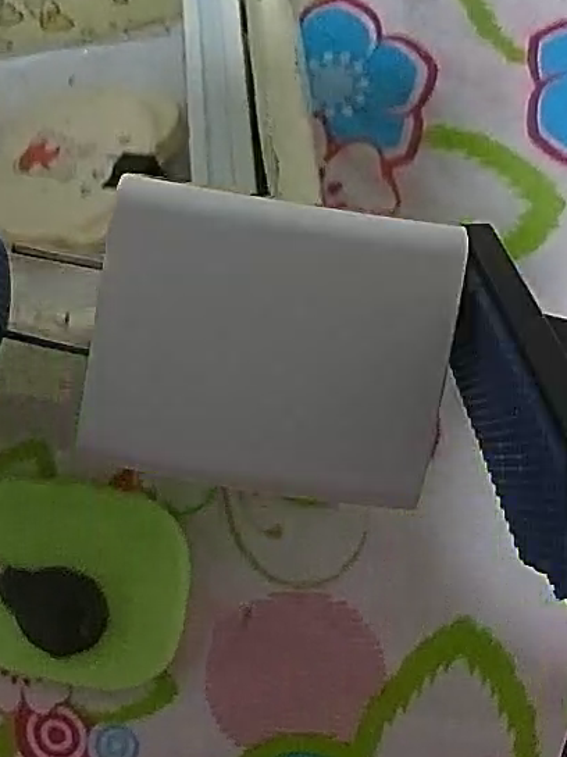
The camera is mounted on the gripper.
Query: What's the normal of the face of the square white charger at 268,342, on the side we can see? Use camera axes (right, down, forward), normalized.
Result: (-0.01, 0.19, -0.98)
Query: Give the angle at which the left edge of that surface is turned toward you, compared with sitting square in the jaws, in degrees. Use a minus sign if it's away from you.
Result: -5
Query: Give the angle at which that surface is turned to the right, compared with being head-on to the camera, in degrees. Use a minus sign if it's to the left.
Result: -2
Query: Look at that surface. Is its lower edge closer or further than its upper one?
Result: Further.
